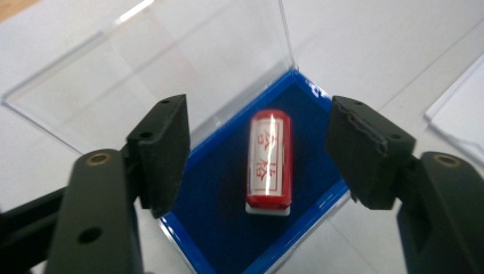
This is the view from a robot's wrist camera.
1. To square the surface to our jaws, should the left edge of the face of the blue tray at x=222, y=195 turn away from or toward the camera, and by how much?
Turn it toward the camera by 5 degrees
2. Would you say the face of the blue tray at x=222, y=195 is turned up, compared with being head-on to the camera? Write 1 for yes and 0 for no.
1
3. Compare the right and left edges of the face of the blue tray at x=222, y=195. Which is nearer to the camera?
The right edge
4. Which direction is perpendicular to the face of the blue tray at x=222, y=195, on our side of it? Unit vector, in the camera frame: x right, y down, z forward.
(-0.09, -0.36, -0.93)
